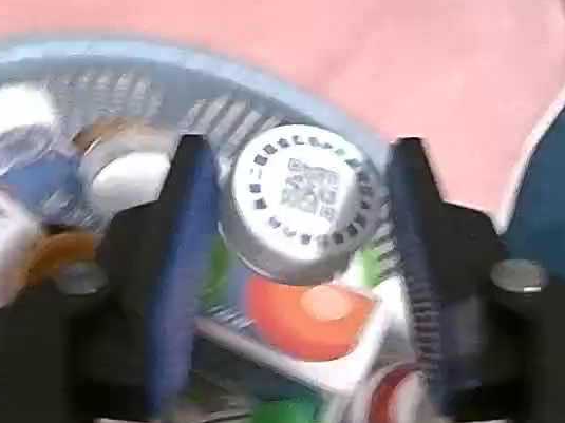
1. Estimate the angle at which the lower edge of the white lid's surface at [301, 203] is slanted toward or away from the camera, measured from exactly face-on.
23° toward the camera
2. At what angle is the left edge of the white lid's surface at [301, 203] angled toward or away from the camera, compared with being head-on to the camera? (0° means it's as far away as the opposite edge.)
13° toward the camera
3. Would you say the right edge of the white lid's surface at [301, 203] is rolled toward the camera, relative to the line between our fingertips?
No
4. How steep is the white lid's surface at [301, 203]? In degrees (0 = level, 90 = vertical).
16°
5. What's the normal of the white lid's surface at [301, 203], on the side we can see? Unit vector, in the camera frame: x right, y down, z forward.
x=0.18, y=-0.36, z=-0.91
